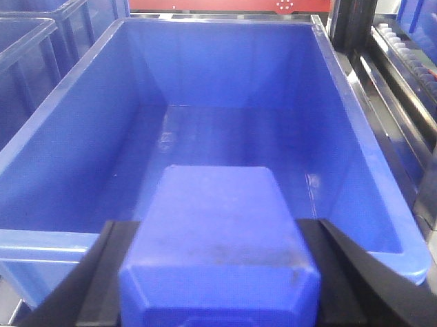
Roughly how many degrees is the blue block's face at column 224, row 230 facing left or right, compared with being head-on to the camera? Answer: 3 degrees right
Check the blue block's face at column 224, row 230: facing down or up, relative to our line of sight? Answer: up
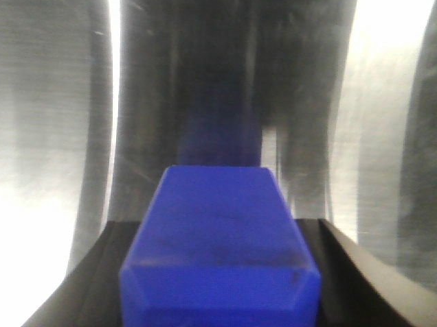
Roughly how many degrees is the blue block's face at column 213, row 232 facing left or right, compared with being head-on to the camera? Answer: 0 degrees
